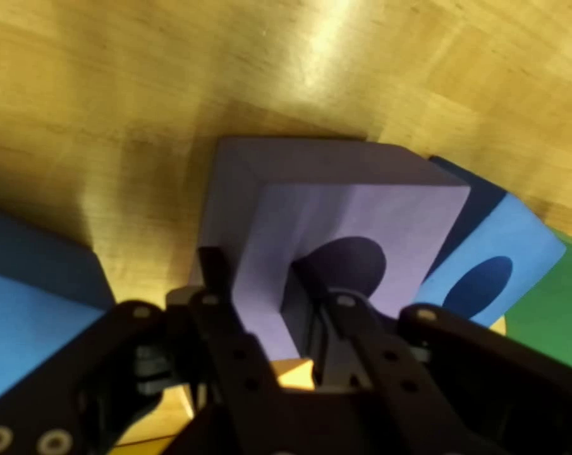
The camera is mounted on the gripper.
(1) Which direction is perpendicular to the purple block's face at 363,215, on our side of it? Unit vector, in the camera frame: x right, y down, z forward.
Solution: x=0.43, y=0.52, z=-0.74
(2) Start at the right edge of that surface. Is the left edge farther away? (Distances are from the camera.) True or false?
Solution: false
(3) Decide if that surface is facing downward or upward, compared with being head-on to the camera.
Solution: down
